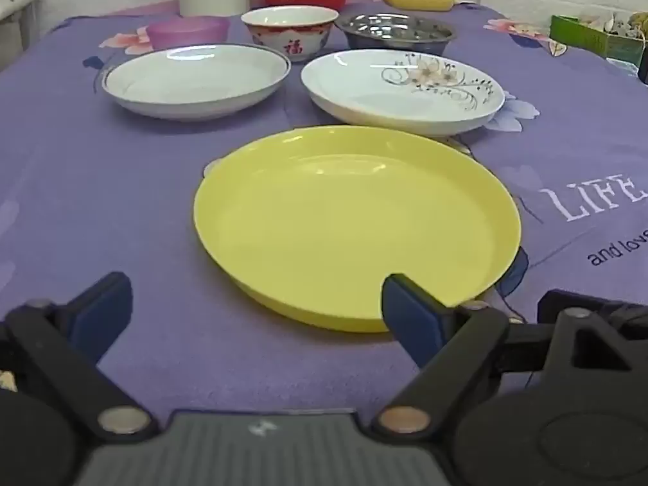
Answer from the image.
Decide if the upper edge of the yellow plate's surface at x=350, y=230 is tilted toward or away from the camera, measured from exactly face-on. away from the camera
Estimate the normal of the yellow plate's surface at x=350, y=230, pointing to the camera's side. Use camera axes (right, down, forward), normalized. (0.04, -0.77, -0.63)
